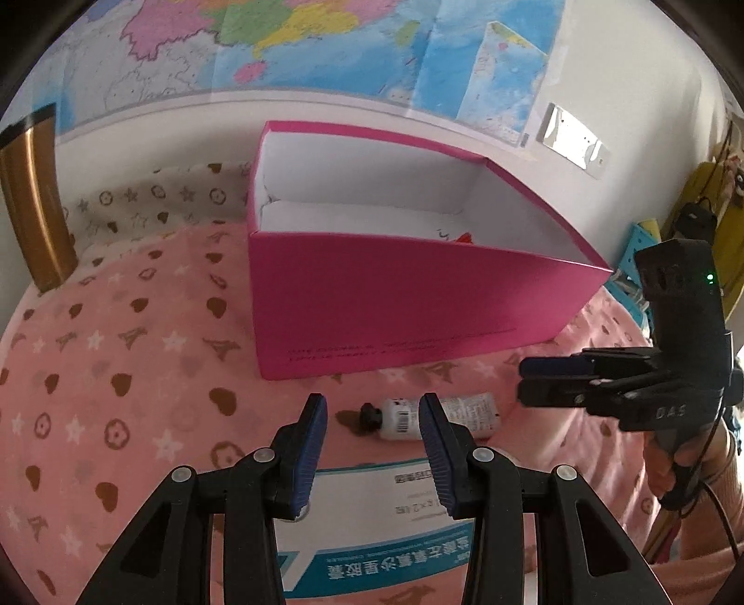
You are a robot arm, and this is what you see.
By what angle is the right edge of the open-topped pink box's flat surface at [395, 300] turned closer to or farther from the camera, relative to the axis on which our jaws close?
farther by 15°
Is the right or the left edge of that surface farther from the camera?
right
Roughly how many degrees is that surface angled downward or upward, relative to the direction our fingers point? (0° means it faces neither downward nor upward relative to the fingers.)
down by 38°
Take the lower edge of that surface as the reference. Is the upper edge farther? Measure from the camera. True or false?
false
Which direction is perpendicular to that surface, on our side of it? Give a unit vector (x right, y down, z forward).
(0.27, 0.72, -0.64)
